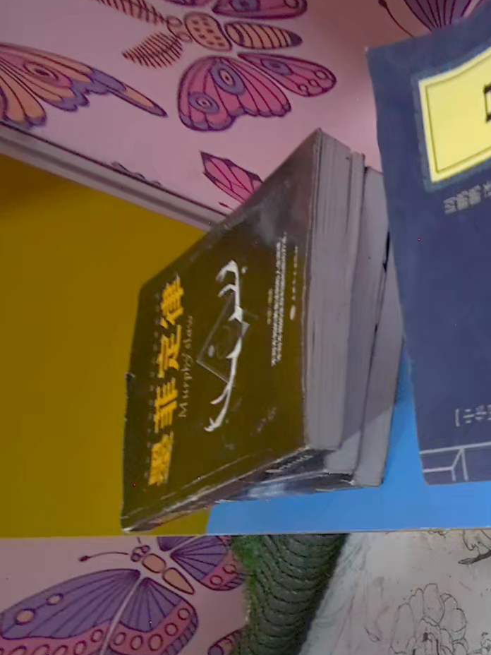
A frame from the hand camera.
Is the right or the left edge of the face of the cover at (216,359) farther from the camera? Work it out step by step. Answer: Normal (right, down, forward): (-0.93, -0.19, -0.32)
Result: the left edge
